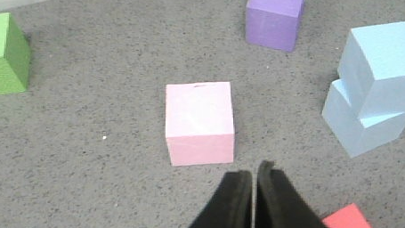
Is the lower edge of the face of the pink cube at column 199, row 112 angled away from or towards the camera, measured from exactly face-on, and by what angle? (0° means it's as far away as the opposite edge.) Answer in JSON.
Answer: {"direction": "towards", "degrees": 33}
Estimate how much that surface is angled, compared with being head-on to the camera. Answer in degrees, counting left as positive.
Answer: 5
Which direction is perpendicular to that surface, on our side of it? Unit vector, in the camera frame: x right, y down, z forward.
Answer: x=-0.07, y=-0.54, z=-0.84
